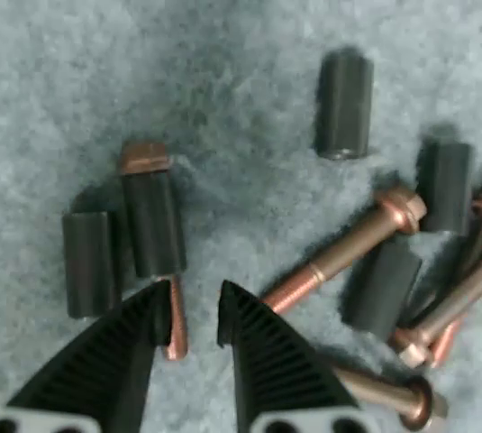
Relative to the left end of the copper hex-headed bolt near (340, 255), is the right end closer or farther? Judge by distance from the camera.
Farther.
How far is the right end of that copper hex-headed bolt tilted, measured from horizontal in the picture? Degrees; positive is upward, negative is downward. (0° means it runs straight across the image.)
36
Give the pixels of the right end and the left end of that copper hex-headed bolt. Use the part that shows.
(418, 197) and (268, 307)
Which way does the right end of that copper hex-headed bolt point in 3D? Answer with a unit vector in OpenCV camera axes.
x=0.80, y=-0.57, z=0.16
